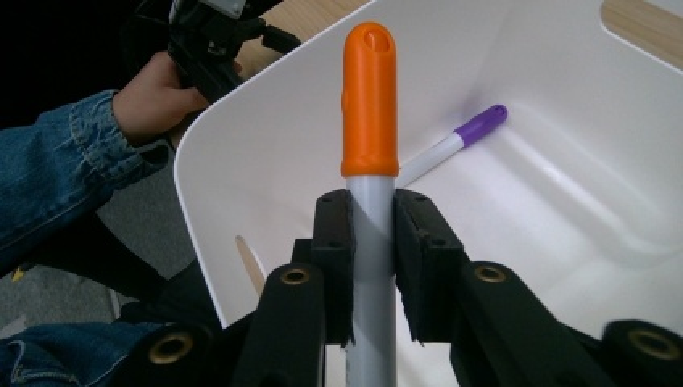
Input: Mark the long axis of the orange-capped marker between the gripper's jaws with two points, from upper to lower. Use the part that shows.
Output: (375, 23) and (367, 177)
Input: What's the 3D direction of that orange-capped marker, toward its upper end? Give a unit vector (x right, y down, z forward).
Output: x=0.06, y=-1.00, z=0.03
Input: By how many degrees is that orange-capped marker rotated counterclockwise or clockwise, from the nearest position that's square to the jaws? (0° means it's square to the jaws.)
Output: CW by 3°
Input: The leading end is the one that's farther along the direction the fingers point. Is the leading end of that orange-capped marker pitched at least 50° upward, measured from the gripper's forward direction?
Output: yes
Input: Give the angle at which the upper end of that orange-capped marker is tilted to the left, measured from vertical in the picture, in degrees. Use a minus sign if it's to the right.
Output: -3
